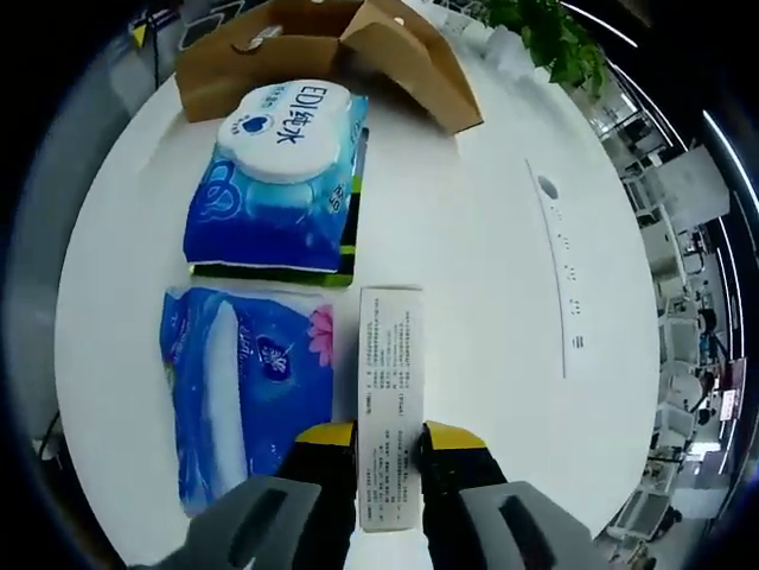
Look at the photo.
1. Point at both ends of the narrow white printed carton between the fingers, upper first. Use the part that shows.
(393,286) and (388,533)
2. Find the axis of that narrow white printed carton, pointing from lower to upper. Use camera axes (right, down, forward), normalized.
(0.03, -0.94, 0.34)
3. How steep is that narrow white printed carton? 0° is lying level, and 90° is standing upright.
4°
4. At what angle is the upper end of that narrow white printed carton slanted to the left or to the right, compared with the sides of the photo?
right by 1°
